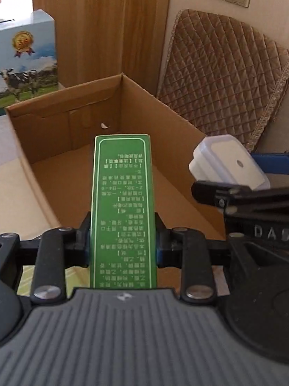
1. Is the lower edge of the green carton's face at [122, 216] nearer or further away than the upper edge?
Nearer
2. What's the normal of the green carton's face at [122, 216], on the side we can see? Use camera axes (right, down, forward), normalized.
(0.05, -0.37, -0.93)
